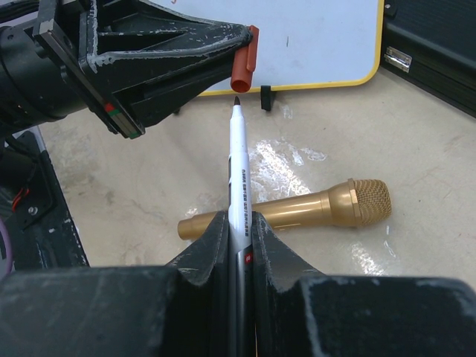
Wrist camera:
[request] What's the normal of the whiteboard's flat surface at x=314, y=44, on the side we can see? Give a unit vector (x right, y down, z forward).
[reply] (-0.34, 0.48, -0.81)
